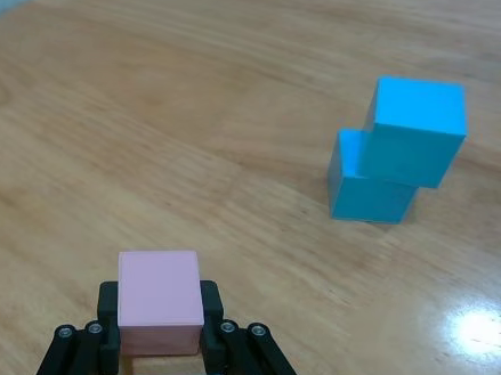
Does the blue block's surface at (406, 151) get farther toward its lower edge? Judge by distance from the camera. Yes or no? Yes
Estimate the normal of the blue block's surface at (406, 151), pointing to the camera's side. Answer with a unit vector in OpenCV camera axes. [-0.21, 0.73, -0.65]
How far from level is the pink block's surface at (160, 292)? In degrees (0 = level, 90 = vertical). 8 degrees
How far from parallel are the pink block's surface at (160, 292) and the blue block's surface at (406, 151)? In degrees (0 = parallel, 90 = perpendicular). 88 degrees
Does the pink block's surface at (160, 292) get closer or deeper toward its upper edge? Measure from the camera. Deeper
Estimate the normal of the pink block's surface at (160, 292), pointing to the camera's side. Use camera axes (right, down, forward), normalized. [0.18, -0.66, -0.73]
